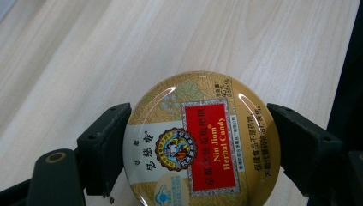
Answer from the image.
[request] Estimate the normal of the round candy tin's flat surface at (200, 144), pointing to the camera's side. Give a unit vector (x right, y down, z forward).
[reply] x=0.01, y=-0.16, z=-0.99
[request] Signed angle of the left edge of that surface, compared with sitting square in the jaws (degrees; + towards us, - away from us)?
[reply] 1
